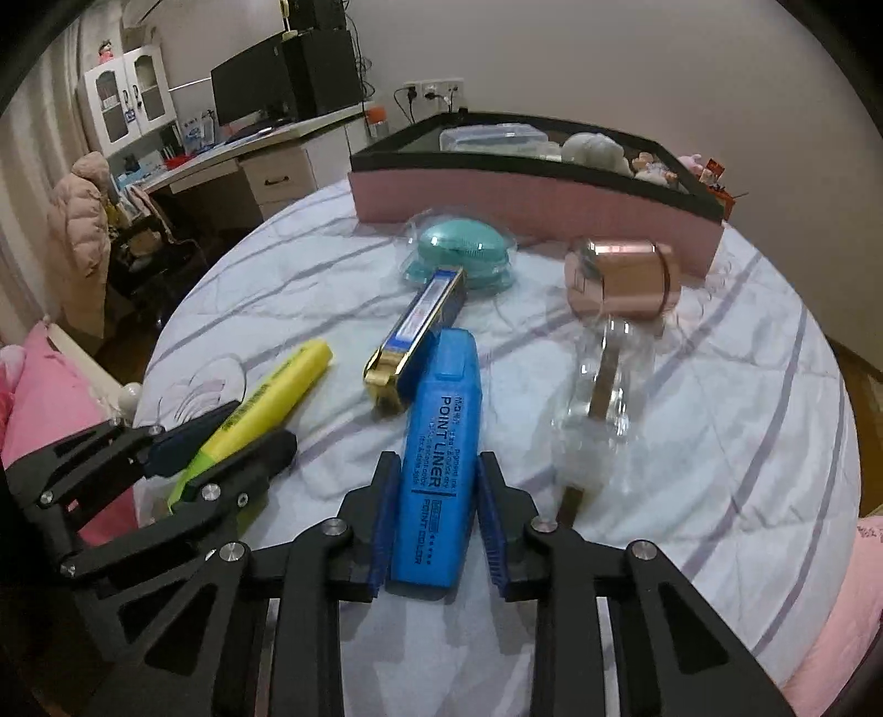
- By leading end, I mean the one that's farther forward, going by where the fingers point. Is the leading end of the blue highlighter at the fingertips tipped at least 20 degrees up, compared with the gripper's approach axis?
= yes
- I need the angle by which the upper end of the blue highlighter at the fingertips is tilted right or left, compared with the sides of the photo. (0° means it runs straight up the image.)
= 8 degrees right
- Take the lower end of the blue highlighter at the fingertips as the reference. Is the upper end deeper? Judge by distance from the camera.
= yes
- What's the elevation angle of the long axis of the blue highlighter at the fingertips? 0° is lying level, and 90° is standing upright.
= 6 degrees
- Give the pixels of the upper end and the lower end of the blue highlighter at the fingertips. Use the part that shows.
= column 458, row 328 and column 423, row 585
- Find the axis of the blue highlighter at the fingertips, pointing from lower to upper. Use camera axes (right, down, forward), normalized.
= [0.12, -0.81, 0.58]
